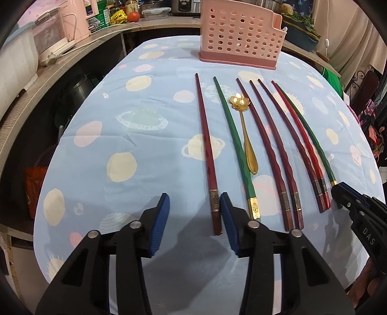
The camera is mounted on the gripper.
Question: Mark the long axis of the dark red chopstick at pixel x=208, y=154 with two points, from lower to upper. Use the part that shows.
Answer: x=218, y=235 and x=196, y=73

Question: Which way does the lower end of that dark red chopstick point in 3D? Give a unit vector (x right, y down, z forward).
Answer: (0.07, 0.87, -0.50)

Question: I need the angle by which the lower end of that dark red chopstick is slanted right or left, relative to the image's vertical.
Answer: Right by 8 degrees

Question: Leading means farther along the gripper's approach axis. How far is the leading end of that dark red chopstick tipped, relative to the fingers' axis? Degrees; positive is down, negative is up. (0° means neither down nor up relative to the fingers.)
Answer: -45

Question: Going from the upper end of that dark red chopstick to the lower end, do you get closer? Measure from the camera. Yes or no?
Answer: Yes

